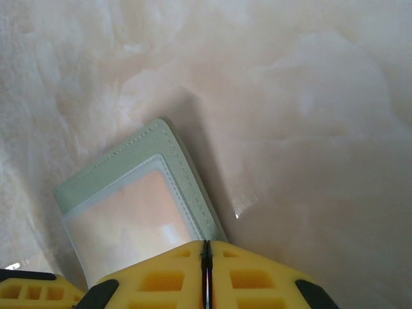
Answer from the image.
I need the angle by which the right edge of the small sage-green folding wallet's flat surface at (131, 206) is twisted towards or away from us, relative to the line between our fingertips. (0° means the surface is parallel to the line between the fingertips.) 31° towards.
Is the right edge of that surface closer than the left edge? Yes.
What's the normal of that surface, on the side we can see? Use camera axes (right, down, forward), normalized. (-0.52, 0.09, -0.85)
